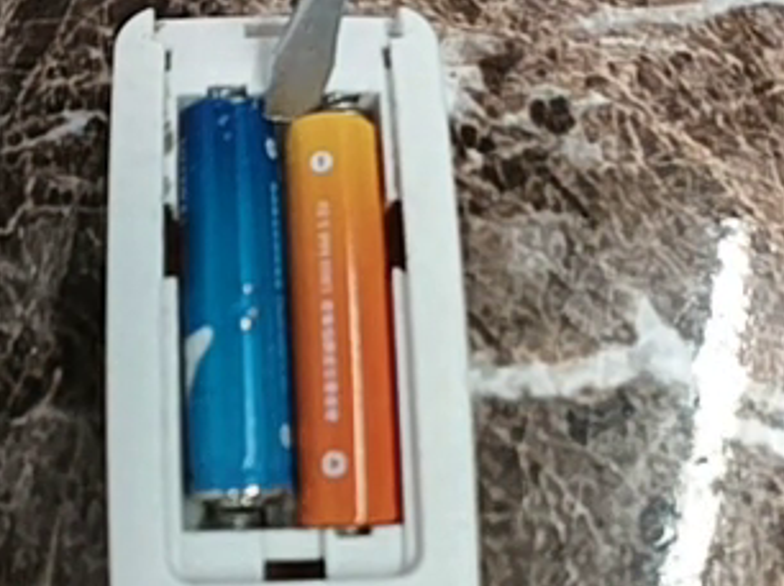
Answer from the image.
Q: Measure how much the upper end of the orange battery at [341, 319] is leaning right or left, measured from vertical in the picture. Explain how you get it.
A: Ends: upper [330, 111]; lower [350, 528]
Result: Left by 3°.
